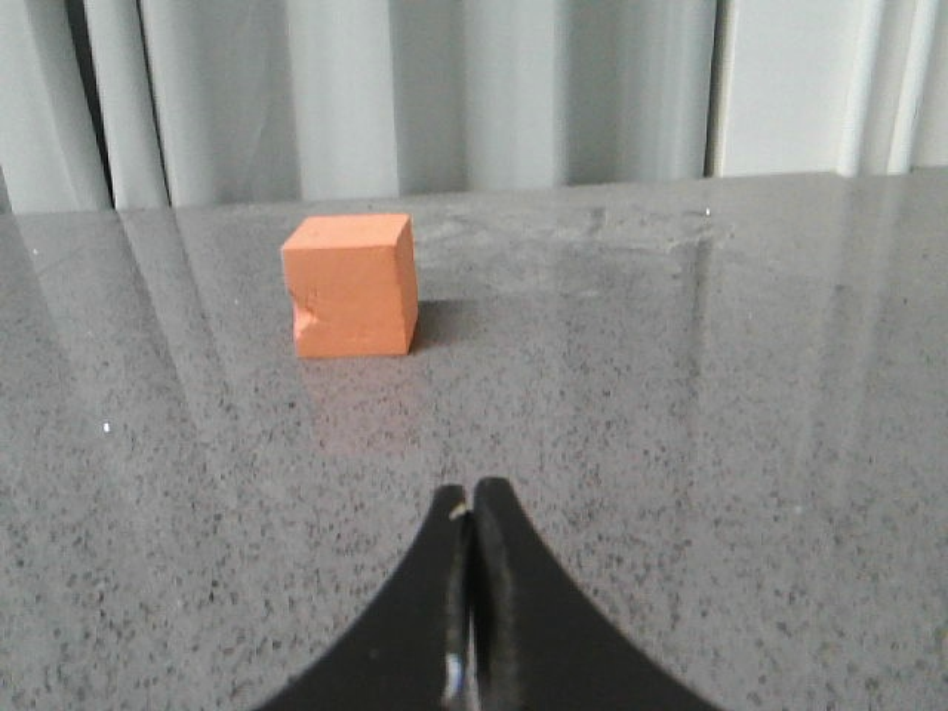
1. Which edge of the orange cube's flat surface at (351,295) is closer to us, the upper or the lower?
Upper
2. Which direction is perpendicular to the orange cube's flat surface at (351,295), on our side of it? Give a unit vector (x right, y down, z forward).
[-0.02, 0.44, -0.90]
